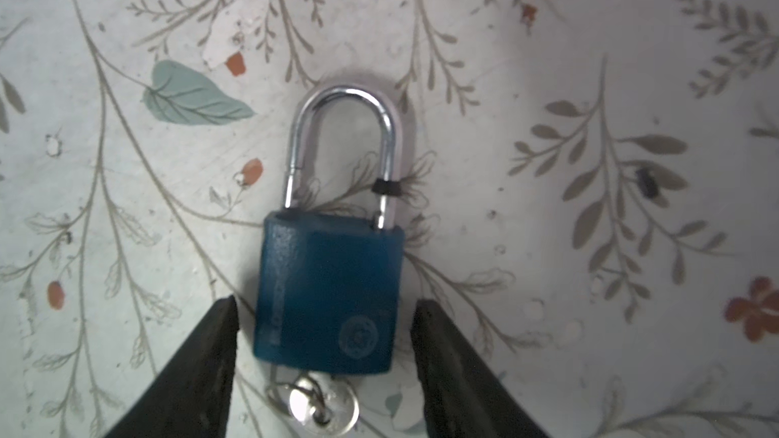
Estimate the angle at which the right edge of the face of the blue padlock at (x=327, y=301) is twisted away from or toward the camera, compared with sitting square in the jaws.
3° toward
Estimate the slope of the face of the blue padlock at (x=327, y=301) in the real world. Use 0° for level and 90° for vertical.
2°
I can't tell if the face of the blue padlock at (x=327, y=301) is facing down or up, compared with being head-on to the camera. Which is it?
down
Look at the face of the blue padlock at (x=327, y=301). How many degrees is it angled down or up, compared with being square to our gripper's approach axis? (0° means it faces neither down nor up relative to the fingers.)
24° up
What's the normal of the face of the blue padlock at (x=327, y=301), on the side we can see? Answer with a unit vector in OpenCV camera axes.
(0.13, 0.30, -0.94)
